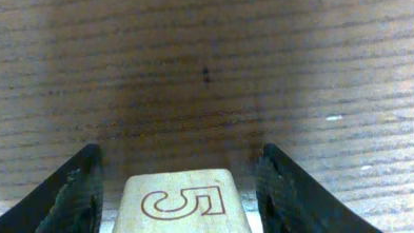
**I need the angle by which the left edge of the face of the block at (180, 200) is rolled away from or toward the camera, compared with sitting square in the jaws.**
Away by 3°.

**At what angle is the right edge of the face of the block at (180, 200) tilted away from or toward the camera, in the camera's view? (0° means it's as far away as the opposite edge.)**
Toward by 4°.

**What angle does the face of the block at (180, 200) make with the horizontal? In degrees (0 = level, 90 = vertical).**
86°.

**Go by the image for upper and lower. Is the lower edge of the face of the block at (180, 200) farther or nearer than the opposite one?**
Nearer.

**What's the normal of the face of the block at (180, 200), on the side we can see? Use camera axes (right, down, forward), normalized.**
x=-0.02, y=-0.93, z=-0.36

